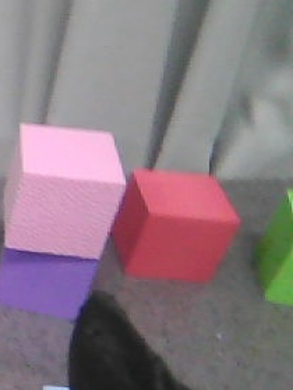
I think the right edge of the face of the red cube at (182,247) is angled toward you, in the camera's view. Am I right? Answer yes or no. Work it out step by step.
Normal (right, down, forward): (0.20, 0.58, -0.79)
Result: No.
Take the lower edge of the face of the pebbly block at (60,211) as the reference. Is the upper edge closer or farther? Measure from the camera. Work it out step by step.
Normal (right, down, forward): (0.12, 0.57, -0.81)
Result: Closer.
